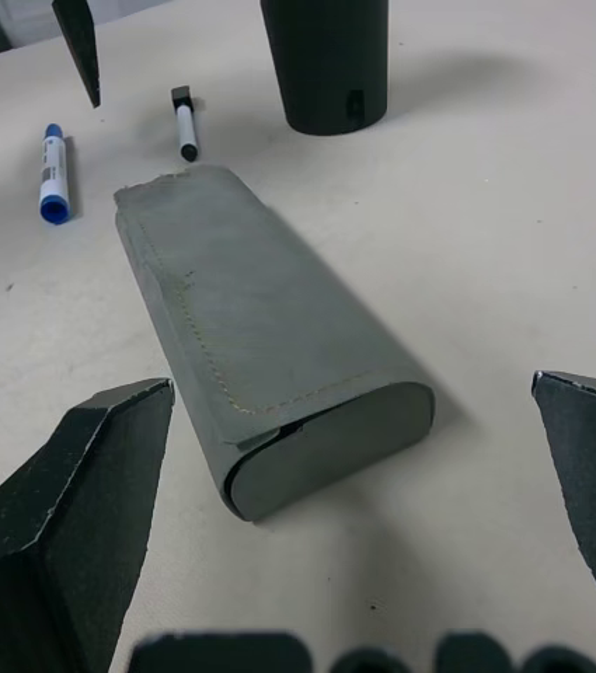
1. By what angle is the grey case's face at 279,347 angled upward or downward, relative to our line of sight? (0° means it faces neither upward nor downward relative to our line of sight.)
50 degrees upward
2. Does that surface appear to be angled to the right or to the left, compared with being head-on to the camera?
To the left
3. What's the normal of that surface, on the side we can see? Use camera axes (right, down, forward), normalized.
(-0.12, -0.77, -0.63)
